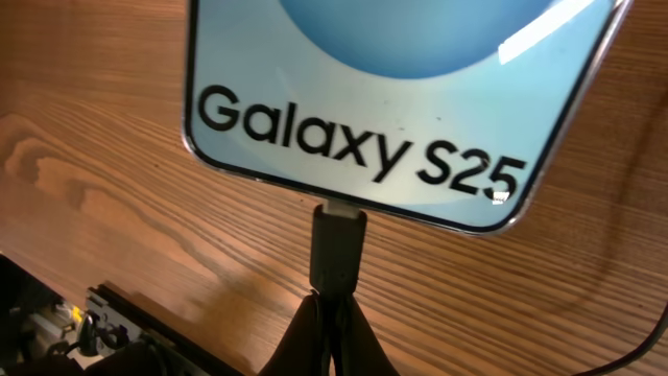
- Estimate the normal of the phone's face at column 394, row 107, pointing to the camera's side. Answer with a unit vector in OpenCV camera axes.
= (-0.09, 0.34, -0.94)
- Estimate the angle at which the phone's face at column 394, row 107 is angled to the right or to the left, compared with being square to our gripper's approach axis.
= left by 5 deg
